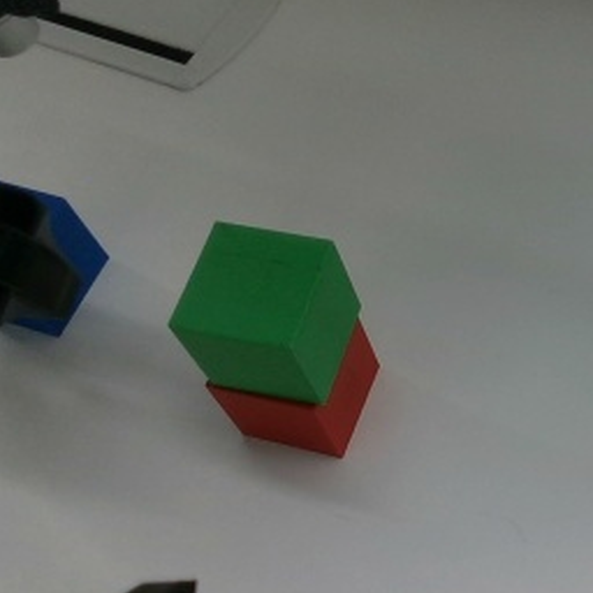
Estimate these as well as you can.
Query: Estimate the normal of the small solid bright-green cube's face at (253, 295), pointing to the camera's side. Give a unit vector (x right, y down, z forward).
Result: x=-0.24, y=-0.53, z=-0.81
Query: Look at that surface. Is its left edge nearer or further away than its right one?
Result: Further away.
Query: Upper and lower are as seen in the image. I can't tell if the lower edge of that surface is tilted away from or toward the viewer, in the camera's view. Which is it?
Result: Toward.
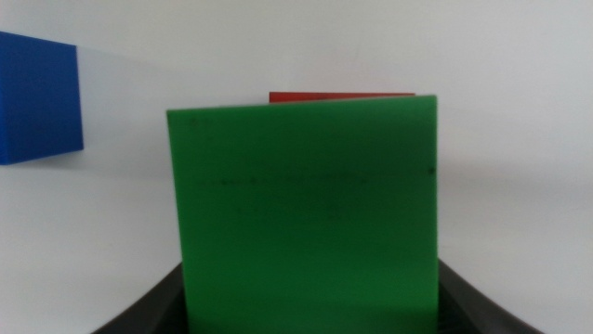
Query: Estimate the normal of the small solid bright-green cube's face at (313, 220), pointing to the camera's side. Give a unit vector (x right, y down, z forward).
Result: x=-0.02, y=0.15, z=-0.99
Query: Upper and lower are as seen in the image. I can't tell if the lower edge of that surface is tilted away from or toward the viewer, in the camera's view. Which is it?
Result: Away.
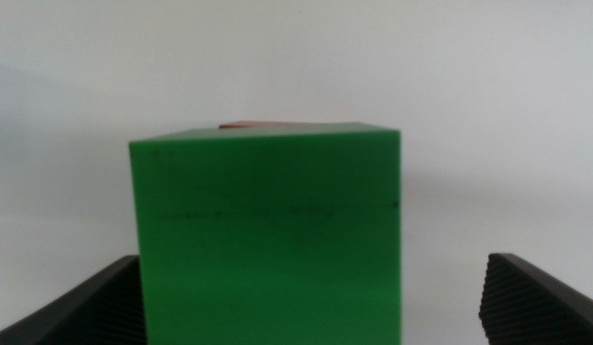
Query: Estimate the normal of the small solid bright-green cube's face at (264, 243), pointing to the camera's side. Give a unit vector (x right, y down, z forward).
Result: x=0.07, y=0.11, z=-0.99
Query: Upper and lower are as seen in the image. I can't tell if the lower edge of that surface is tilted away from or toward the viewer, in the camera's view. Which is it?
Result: Away.
